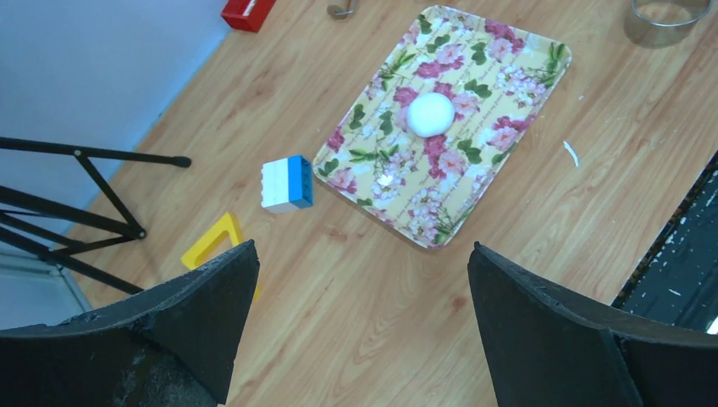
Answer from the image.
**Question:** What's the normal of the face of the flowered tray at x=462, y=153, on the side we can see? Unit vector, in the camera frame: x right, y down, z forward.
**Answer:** (-0.33, -0.31, -0.89)

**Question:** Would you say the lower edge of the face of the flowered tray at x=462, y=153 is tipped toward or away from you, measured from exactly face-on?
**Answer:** toward

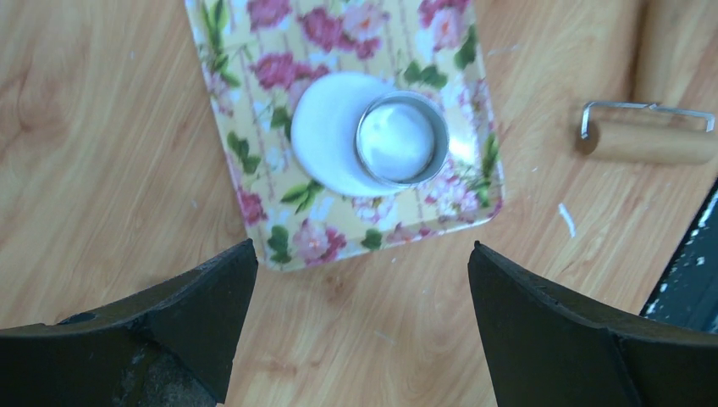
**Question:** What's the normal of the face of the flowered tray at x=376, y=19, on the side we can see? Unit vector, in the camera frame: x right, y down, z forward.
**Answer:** (0.06, 0.10, -0.99)

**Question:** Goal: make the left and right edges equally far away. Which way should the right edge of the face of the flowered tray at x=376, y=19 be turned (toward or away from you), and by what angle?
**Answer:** turn it 7 degrees toward me

